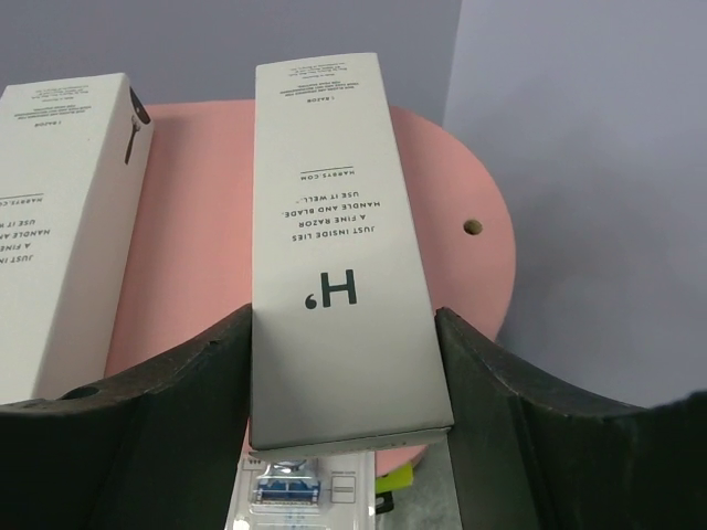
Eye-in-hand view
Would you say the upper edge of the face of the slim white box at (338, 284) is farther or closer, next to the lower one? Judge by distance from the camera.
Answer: Farther.
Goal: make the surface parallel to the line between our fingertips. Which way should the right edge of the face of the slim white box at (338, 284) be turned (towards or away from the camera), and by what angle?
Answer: Turn it 1° away from the camera.
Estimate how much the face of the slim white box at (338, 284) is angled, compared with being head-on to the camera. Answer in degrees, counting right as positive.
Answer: -5
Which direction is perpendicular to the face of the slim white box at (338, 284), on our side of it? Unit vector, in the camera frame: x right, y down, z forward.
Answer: x=-0.04, y=-0.50, z=-0.86
